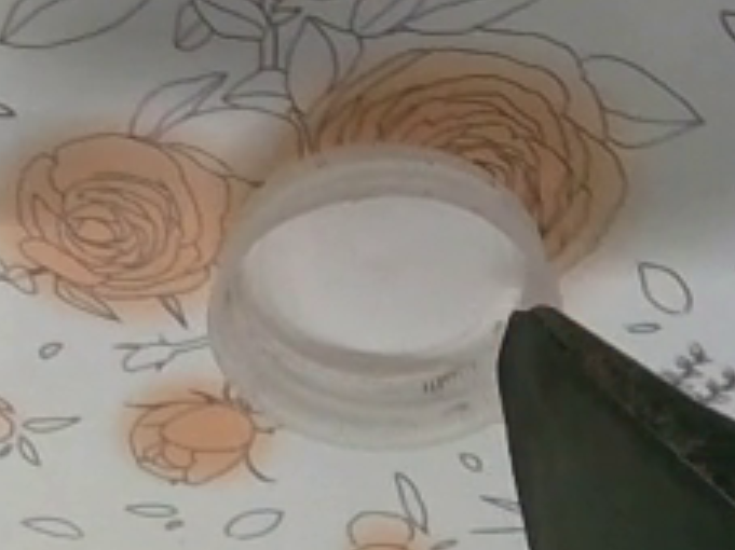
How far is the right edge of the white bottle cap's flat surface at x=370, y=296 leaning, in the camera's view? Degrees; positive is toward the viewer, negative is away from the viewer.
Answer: 2
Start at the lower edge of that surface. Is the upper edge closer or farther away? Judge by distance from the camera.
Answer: closer
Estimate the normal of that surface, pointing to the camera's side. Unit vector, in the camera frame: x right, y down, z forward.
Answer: x=-0.03, y=0.67, z=-0.74
